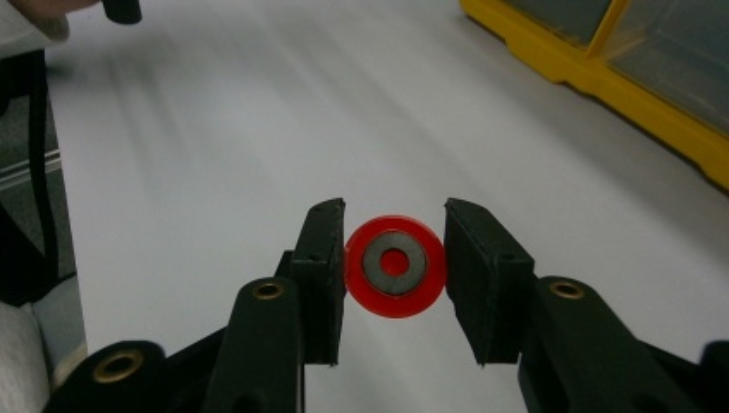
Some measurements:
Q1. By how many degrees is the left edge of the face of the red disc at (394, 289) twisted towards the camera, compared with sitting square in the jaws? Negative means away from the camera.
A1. -3

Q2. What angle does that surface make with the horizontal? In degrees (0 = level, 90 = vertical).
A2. 30 degrees.

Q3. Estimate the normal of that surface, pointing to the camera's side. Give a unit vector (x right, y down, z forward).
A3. [-0.04, -0.09, -0.99]

